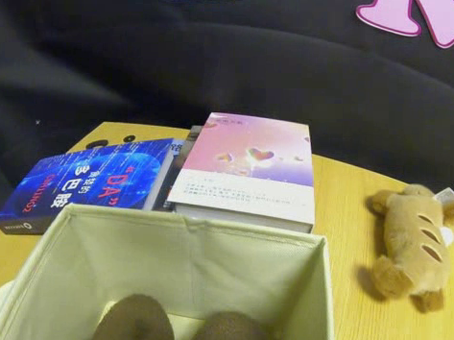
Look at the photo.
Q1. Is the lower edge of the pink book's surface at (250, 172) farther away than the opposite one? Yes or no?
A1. No.

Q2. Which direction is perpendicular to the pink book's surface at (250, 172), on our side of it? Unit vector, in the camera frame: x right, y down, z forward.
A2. [0.05, -0.79, -0.61]

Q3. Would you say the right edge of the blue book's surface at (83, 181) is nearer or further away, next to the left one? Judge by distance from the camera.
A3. Nearer.

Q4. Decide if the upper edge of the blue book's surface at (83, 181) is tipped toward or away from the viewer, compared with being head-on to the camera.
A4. Away.

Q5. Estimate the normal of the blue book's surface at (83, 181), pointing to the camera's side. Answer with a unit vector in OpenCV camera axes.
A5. [-0.12, -0.77, -0.63]

